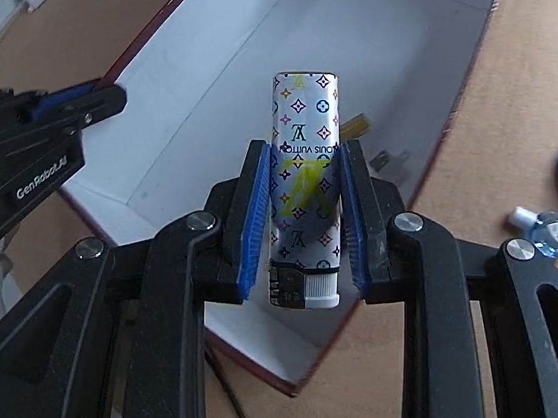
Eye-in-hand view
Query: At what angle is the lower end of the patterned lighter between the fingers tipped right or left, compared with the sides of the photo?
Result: 1° left.
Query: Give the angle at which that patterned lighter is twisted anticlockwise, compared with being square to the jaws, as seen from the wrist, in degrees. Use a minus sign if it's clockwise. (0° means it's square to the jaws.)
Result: -1
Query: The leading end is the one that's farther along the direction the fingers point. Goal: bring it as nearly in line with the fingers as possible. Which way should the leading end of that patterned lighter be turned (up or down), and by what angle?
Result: Turn it 52° down.
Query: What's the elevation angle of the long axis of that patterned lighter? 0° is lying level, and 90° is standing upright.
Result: 11°.
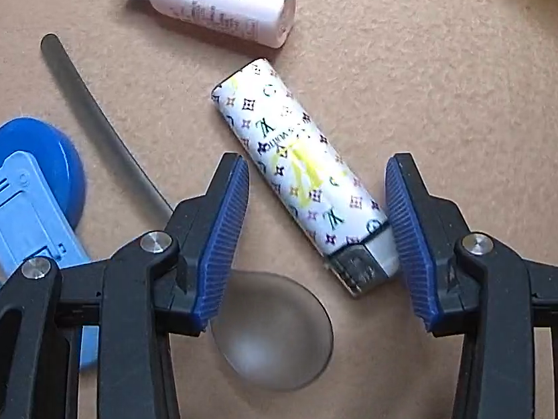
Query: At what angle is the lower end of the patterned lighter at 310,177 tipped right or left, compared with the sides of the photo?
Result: 35° right.
